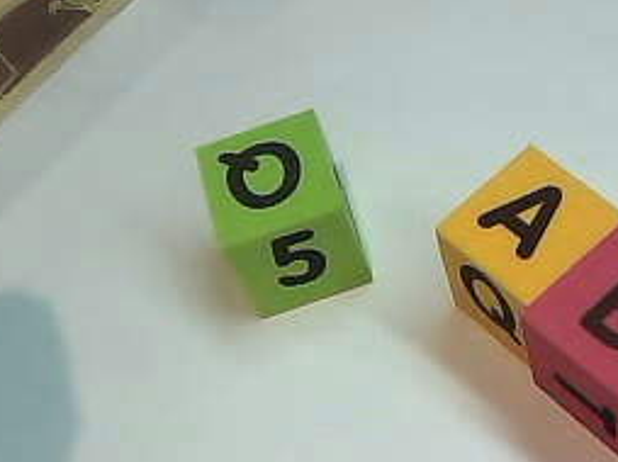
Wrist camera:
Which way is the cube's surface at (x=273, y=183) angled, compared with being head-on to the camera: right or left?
Left.
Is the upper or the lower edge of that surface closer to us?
The lower edge.
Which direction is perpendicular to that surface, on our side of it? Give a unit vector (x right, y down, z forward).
[-0.27, -0.58, -0.77]
